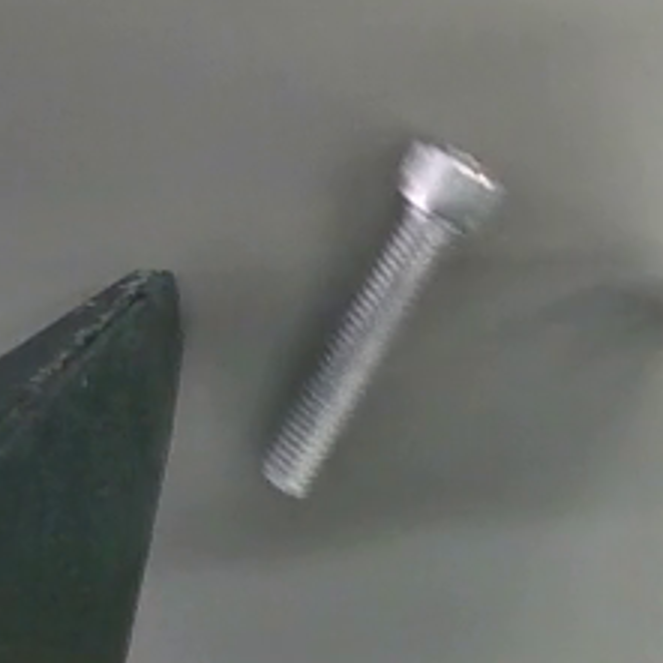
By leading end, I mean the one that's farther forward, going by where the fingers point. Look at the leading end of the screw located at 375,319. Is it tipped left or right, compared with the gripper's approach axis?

Right.

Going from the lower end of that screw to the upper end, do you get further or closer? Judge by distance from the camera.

Closer.

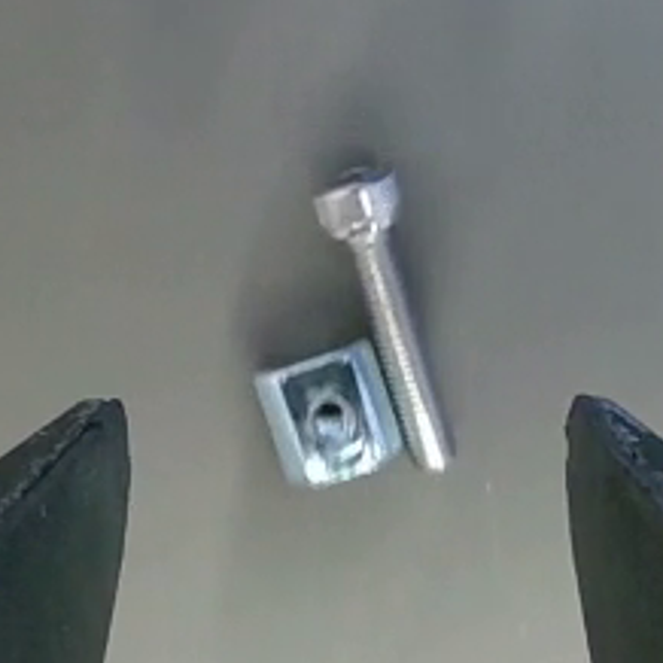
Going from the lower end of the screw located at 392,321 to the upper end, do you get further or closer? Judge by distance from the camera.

Closer.

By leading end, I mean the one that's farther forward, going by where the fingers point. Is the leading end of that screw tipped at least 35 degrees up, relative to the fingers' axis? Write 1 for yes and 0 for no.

1

